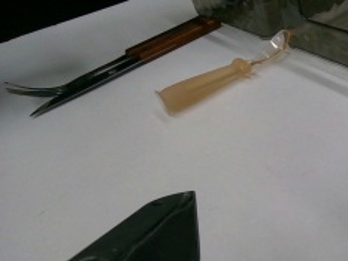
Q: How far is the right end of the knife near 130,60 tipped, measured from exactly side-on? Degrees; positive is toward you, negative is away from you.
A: -11
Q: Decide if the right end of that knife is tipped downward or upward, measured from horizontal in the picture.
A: Up
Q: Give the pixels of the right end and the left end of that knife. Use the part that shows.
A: 217,17 and 28,111
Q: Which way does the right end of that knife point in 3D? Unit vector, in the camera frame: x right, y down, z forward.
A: (0.81, -0.57, 0.17)
